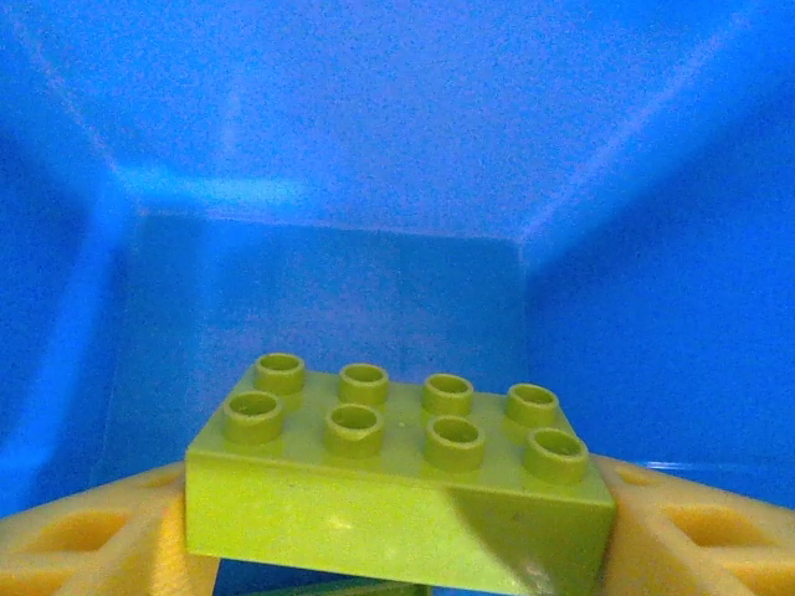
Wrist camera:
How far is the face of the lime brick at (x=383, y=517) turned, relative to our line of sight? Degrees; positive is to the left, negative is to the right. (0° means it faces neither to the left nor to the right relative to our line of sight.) 4
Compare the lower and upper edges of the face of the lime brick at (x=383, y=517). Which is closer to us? Upper.
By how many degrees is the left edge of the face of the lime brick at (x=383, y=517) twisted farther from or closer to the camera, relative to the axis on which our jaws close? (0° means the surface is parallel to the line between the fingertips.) 2° farther.
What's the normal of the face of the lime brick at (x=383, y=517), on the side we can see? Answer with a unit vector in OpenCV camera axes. x=-0.03, y=0.23, z=-0.97
